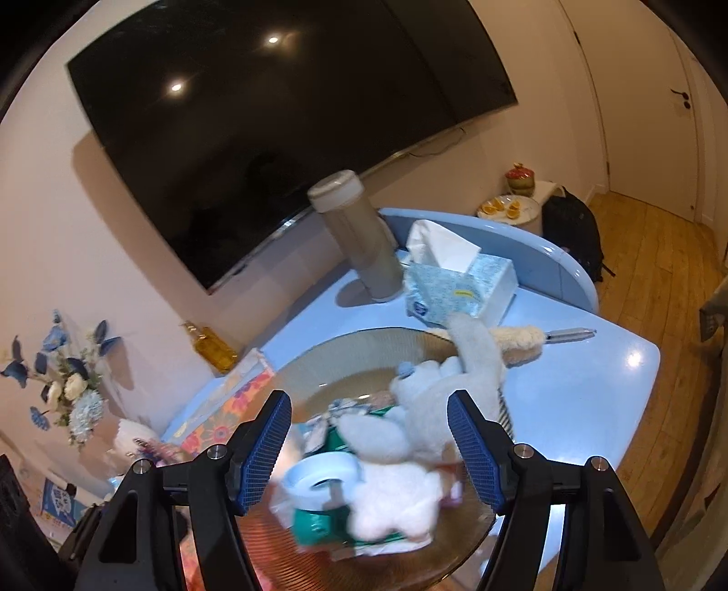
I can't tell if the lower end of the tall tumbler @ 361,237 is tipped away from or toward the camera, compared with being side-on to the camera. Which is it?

Away

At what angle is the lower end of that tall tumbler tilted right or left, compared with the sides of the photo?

Right by 29°

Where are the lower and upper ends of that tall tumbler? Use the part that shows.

394,297 and 326,177

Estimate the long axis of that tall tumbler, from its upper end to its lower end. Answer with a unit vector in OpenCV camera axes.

x=0.44, y=0.70, z=0.56

